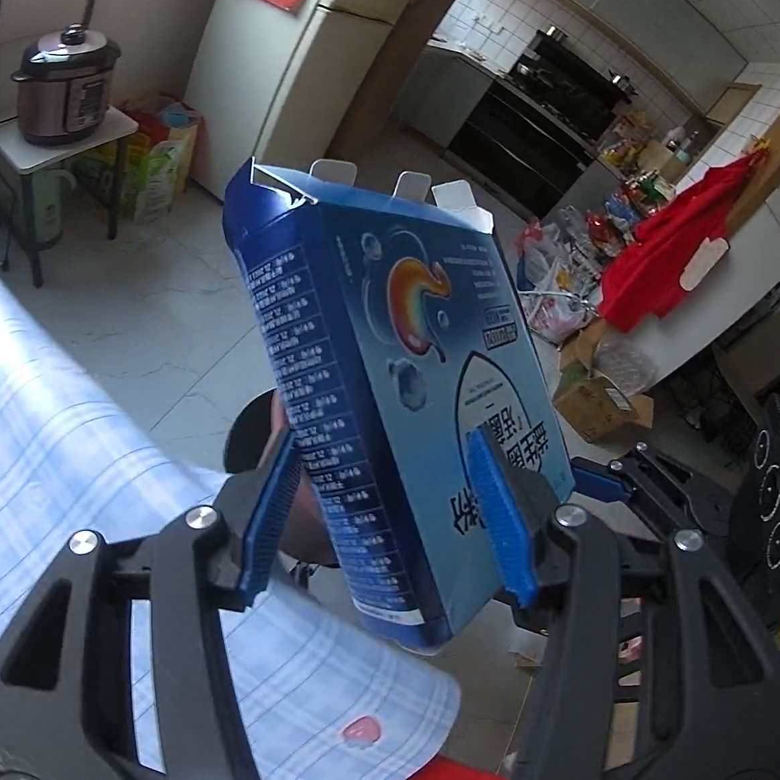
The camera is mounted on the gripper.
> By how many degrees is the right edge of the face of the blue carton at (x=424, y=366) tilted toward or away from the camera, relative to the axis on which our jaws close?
43 degrees away
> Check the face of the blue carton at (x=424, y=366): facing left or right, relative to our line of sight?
right
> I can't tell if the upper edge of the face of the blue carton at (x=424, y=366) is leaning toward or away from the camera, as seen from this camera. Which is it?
away
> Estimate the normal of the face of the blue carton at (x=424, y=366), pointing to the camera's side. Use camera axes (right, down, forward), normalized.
x=0.70, y=-0.18, z=-0.69
